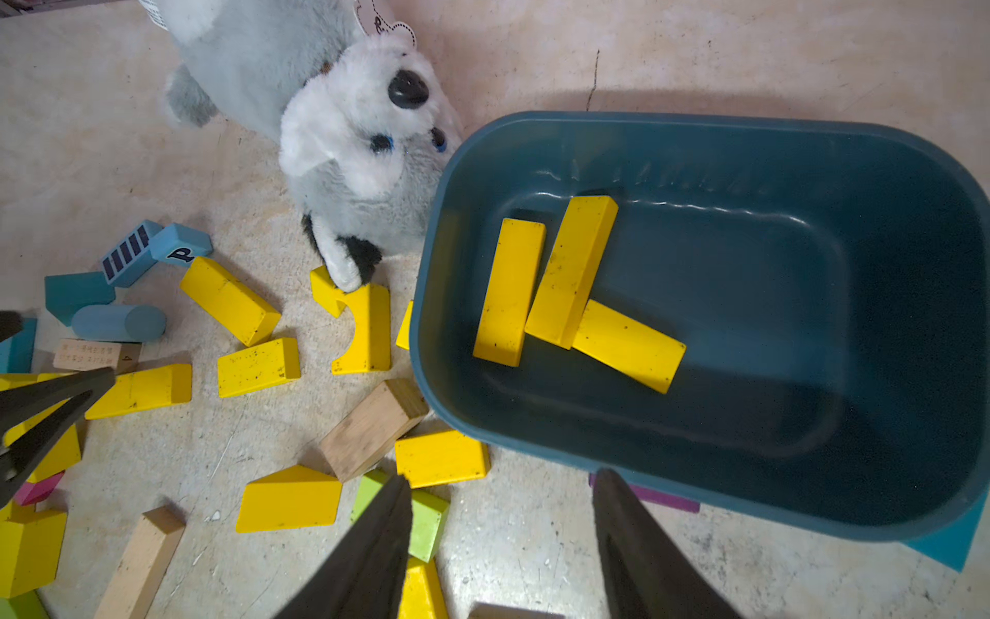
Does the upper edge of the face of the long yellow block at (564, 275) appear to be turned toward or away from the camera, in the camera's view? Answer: away
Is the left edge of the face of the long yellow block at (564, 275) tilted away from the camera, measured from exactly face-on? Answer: yes
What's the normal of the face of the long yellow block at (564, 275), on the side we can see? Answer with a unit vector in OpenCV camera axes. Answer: x=-0.57, y=-0.28, z=-0.78
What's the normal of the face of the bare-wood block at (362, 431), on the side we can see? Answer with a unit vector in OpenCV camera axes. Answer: x=-0.22, y=-0.17, z=-0.96
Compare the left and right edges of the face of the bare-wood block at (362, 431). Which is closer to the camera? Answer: right
